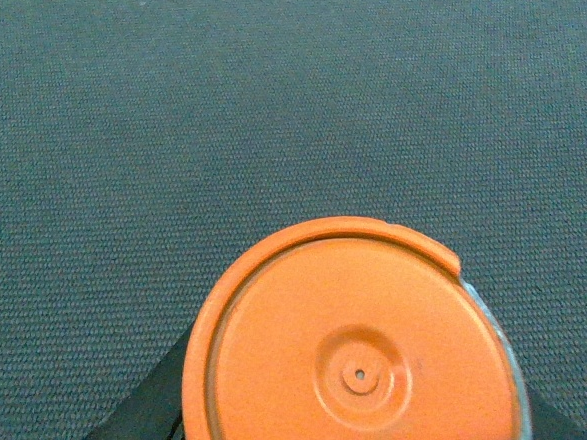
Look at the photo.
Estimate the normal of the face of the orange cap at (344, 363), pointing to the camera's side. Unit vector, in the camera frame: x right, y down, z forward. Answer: x=0.05, y=-0.32, z=-0.95
